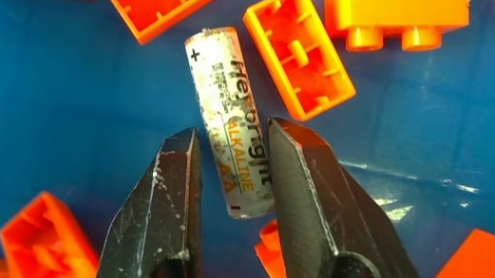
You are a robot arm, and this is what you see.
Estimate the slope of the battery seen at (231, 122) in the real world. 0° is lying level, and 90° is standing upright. 0°
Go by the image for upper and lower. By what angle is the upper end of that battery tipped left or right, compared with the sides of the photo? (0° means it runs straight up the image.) left by 12°
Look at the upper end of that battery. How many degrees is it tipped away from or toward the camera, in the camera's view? toward by 3°
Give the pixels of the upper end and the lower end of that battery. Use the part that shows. (211, 27) and (252, 218)
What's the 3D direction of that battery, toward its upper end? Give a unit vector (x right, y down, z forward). (-0.20, -0.97, -0.10)
